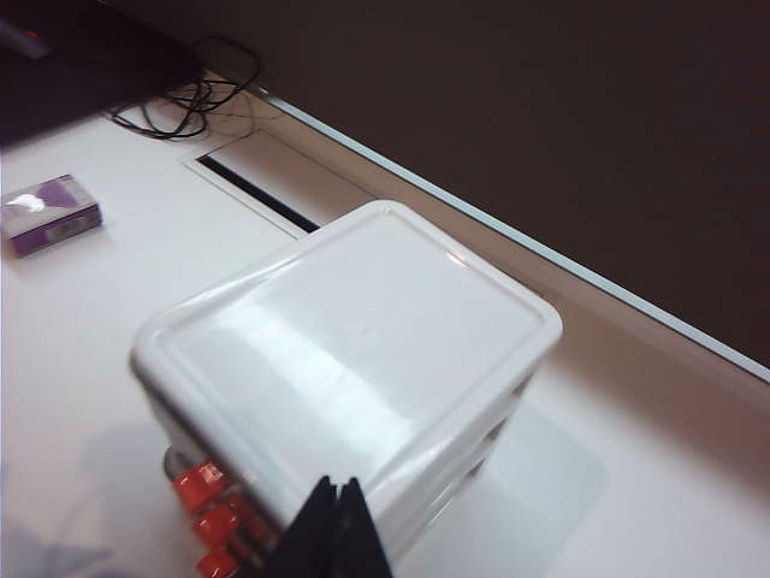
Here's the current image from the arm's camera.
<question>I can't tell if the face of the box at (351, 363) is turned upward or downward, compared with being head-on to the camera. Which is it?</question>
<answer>up</answer>
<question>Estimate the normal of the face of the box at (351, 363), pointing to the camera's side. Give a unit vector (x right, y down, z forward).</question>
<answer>x=0.11, y=-0.67, z=-0.73</answer>
